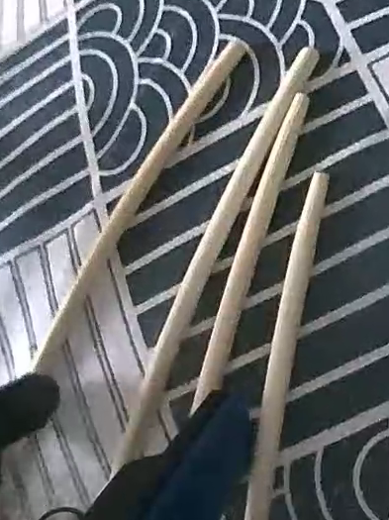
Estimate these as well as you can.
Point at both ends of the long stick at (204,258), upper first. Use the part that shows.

(311,49) and (121,476)

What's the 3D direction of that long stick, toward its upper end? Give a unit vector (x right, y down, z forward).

(0.43, -0.90, 0.03)

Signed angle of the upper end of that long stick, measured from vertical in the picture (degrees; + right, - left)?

24

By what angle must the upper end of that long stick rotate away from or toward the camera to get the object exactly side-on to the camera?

Turn it toward the camera by 3°.

